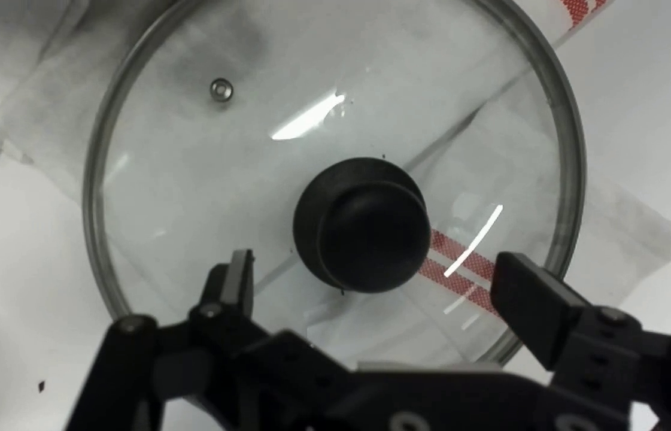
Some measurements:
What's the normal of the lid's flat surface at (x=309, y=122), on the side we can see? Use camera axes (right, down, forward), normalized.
[0.20, 0.19, -0.96]
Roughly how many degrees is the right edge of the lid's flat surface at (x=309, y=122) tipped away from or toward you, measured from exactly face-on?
Away by 8 degrees.
